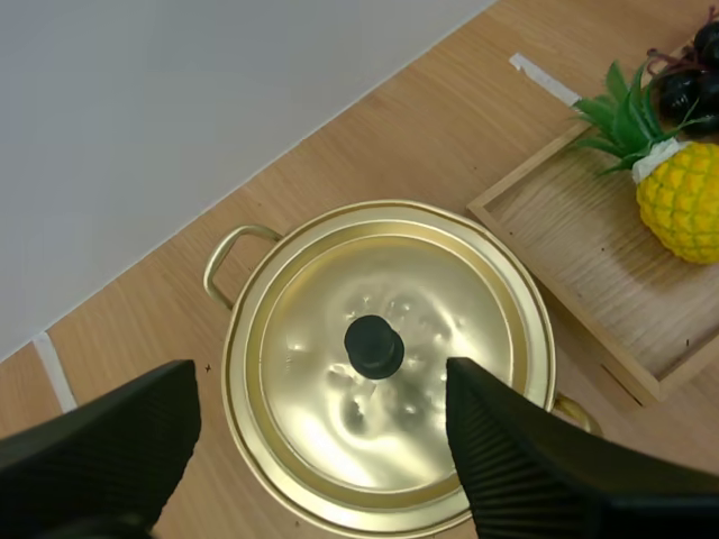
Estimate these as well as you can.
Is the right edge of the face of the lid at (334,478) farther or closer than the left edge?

closer

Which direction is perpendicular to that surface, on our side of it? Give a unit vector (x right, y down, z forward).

(-0.23, -0.33, -0.92)

